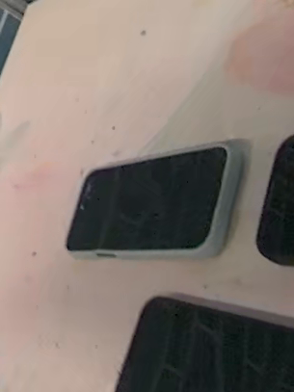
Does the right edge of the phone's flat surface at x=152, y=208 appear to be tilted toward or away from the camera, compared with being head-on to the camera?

Toward the camera

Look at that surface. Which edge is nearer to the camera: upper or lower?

The lower edge

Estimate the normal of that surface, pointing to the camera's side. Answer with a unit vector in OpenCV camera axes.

[-0.69, -0.44, -0.57]

